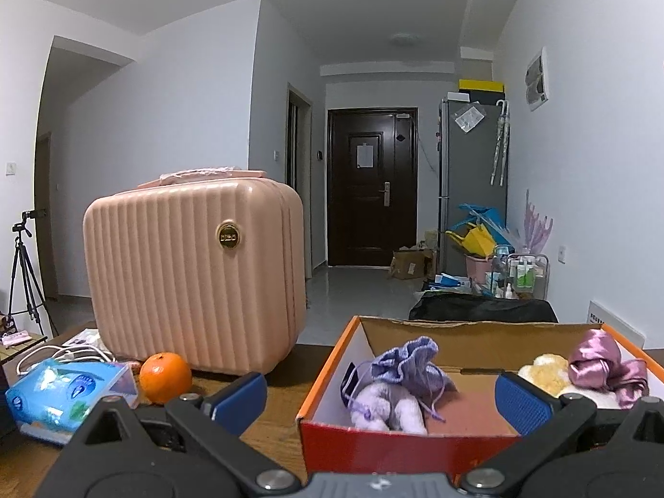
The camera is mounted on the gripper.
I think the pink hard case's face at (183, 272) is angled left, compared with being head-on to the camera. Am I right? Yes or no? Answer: Yes.
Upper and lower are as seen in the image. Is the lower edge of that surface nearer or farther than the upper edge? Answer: Farther.
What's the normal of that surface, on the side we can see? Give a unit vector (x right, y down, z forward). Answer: (-0.19, 0.14, -0.97)
